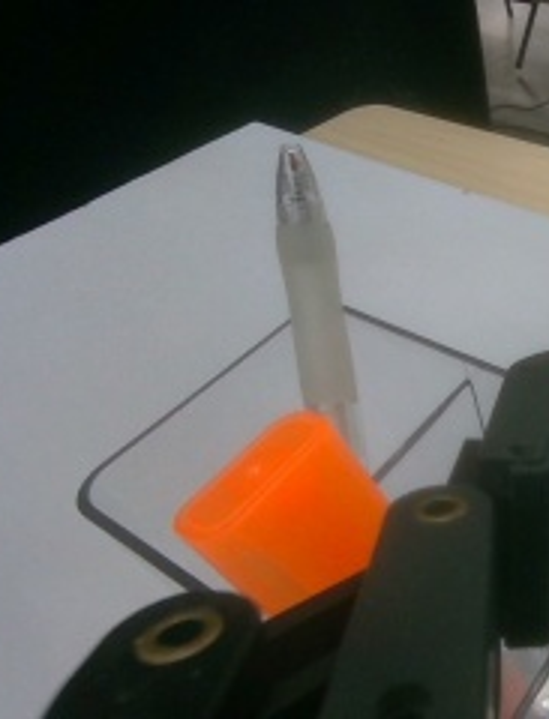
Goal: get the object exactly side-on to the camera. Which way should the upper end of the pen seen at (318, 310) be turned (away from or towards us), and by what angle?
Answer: Turn it away from us by 7 degrees
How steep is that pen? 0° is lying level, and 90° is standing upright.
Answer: 59 degrees
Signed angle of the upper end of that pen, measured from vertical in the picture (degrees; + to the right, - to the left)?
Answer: -10
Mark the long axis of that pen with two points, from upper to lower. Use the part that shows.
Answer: (289, 145) and (346, 466)
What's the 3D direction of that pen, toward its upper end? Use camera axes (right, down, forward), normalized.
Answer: x=-0.17, y=-0.97, z=-0.18
